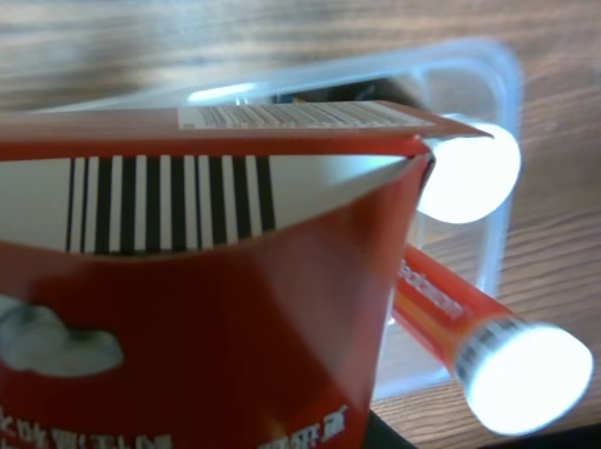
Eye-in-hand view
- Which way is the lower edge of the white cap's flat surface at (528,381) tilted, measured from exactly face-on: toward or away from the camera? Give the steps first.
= Normal (right, down, forward): (0.27, 0.34, -0.90)
Result: Away.
